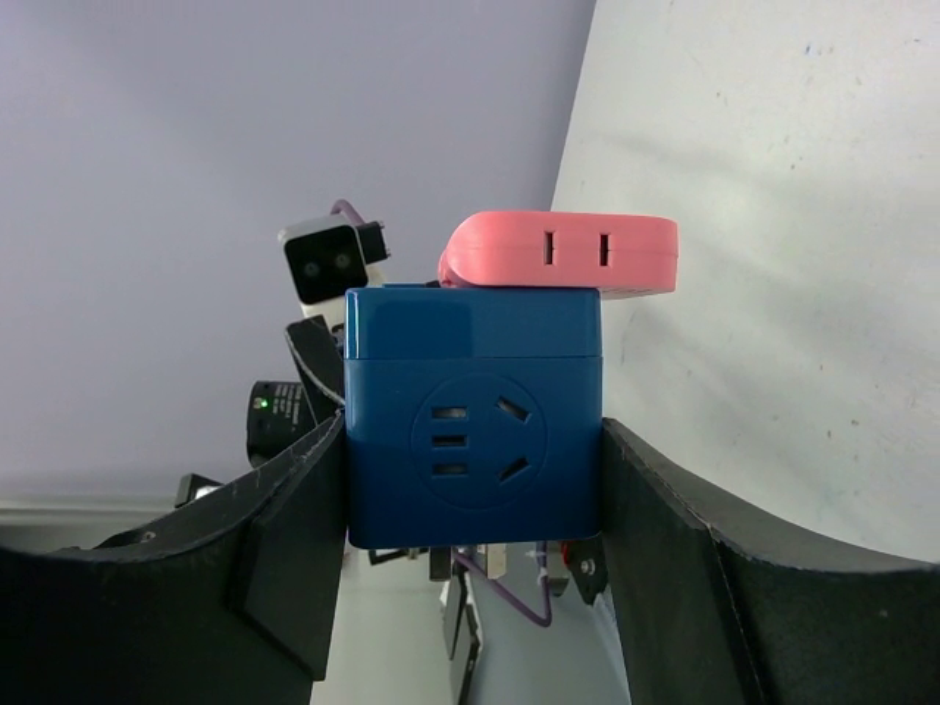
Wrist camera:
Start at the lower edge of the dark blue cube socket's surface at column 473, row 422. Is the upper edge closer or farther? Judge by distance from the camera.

closer

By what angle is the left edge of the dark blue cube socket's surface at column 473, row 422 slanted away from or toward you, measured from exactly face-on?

toward by 5 degrees

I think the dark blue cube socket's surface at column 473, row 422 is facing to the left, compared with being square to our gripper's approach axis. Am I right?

no

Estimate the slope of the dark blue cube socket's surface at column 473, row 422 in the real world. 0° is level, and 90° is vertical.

82 degrees

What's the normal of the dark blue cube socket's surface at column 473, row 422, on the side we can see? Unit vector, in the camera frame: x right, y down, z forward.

x=0.08, y=0.08, z=-0.99

